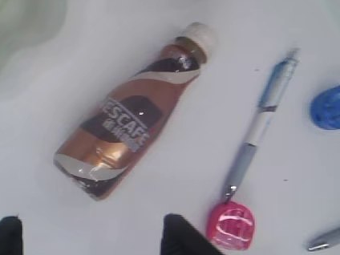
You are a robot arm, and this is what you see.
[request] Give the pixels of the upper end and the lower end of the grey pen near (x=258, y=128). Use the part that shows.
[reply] (x=294, y=48) and (x=225, y=202)
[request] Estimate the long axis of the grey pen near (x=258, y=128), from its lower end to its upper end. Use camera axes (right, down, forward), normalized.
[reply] x=0.39, y=-0.91, z=0.12
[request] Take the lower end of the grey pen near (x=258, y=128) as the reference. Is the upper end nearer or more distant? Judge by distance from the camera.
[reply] More distant
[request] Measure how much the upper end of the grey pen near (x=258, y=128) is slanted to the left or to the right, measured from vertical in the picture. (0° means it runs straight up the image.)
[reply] Right by 24 deg
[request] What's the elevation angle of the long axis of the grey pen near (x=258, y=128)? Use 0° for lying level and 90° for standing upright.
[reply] 0 deg
